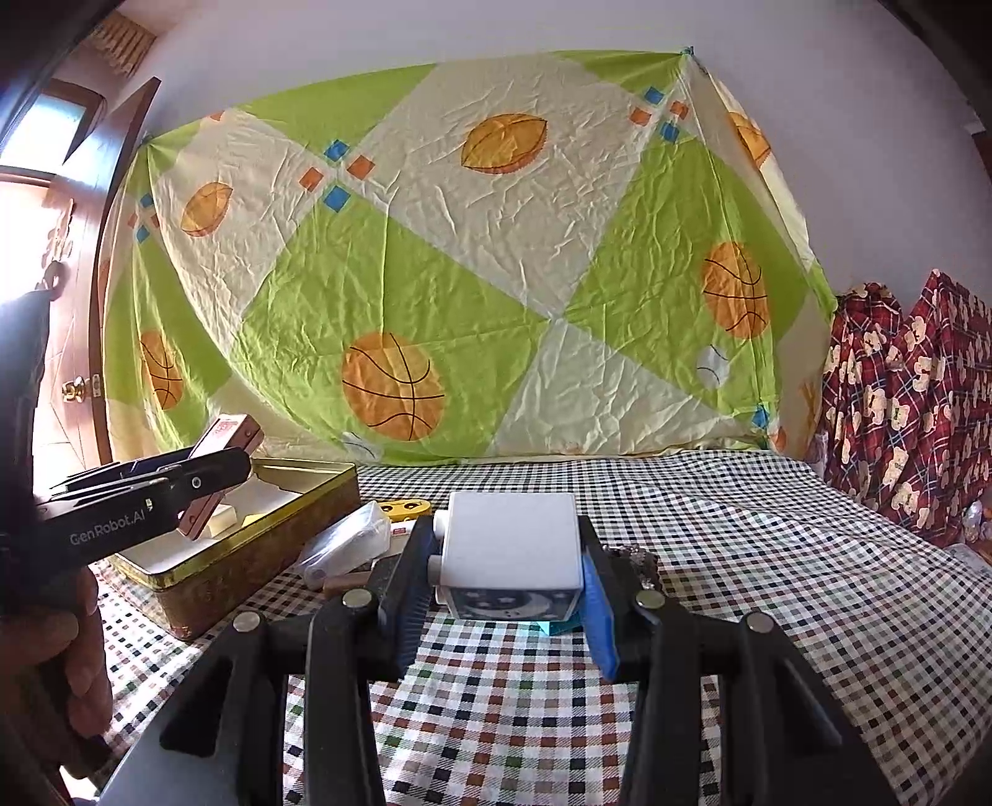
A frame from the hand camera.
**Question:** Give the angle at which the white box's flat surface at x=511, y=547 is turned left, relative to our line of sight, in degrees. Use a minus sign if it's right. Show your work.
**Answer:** Normal (right, down, forward): (-0.04, -0.73, -0.69)
Result: 0

